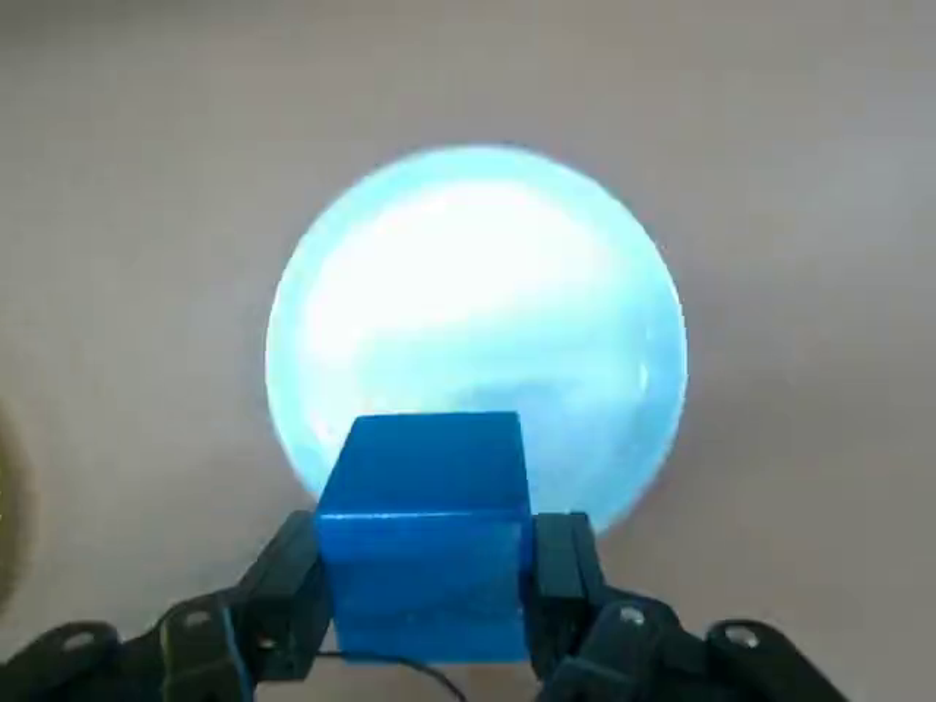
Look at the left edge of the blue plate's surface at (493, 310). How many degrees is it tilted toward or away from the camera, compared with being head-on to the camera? 4 degrees toward the camera
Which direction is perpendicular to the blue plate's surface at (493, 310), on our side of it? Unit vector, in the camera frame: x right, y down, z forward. (0.03, 0.05, -1.00)
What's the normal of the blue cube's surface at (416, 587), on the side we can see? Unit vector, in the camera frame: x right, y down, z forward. (-0.03, 0.32, -0.95)
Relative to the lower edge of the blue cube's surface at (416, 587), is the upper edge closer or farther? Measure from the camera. Closer
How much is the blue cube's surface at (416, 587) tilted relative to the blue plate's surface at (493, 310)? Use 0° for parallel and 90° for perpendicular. 16 degrees
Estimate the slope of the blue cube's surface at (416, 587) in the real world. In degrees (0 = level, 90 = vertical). 16 degrees
